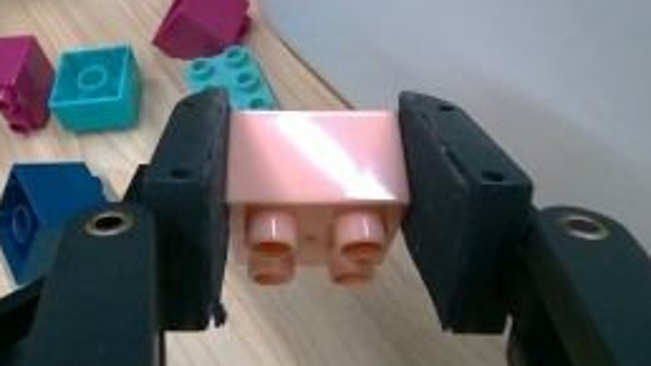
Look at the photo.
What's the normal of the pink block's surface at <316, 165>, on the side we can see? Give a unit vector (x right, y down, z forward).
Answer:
(0.12, -0.43, -0.90)
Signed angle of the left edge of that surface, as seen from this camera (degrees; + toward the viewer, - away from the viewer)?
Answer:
7
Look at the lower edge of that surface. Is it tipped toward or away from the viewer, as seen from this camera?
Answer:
Toward
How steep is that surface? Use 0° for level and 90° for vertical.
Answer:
10 deg
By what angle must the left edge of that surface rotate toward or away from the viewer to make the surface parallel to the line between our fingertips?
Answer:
Turn it away from the viewer by 1 deg
